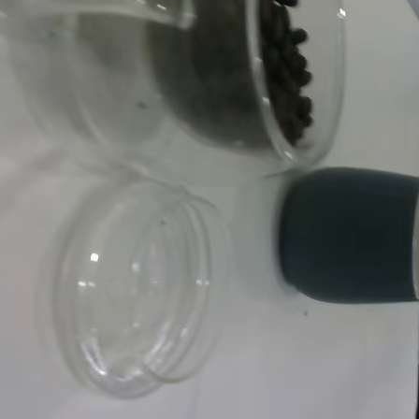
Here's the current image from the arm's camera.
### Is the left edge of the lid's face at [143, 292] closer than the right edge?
Yes.

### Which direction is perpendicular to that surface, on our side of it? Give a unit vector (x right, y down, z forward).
x=0.86, y=0.05, z=-0.51

